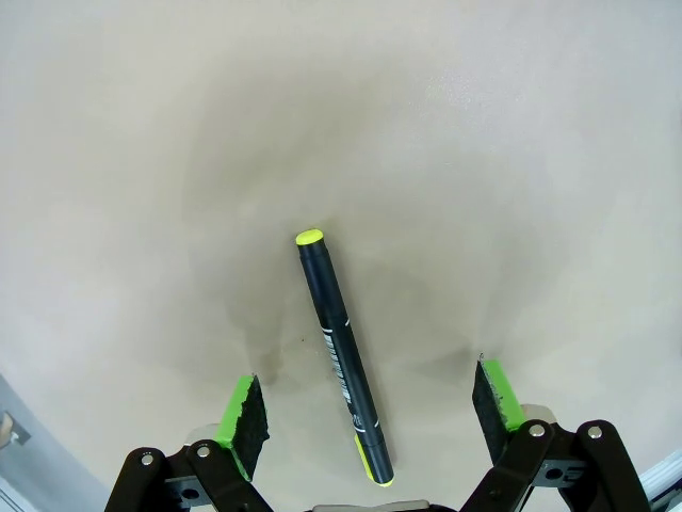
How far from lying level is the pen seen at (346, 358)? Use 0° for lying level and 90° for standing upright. 0°
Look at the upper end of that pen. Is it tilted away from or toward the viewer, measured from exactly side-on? toward the viewer
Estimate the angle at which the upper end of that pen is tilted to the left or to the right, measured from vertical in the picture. to the left by 16°
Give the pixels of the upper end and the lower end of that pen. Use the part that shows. (309, 229) and (384, 486)
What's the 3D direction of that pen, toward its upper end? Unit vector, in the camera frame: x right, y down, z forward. x=-0.24, y=-0.91, z=-0.34
